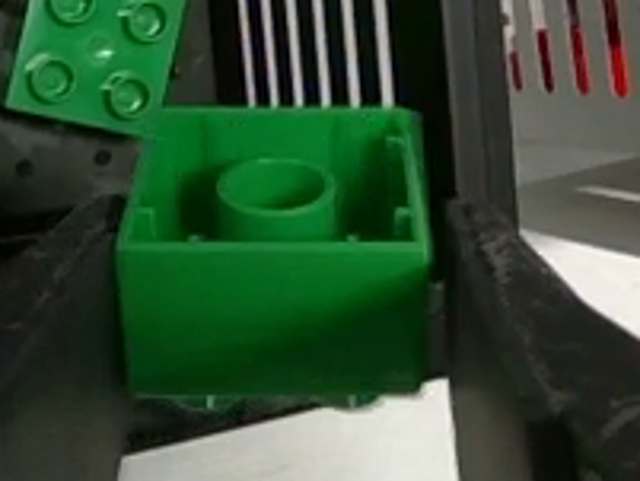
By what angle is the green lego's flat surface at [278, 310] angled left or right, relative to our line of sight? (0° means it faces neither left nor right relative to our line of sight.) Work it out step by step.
Normal (right, down, forward): [-0.01, 0.47, -0.88]
Result: left by 3 degrees
